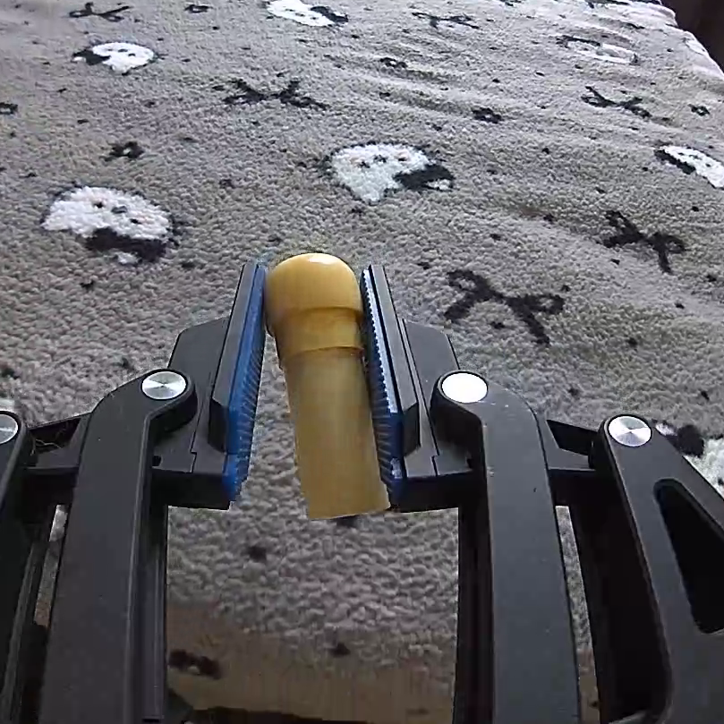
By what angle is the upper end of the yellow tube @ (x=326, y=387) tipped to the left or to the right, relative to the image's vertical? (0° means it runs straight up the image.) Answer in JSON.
{"direction": "left", "degrees": 11}
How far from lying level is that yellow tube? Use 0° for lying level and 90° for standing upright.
20 degrees.
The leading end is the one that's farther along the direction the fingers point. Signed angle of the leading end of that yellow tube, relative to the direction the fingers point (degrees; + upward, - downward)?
44
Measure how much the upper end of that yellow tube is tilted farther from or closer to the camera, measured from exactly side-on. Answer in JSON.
{"direction": "farther", "degrees": 7}
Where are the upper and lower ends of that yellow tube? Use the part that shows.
(x=302, y=255) and (x=351, y=516)
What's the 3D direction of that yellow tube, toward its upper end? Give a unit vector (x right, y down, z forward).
x=-0.20, y=-0.97, z=0.14
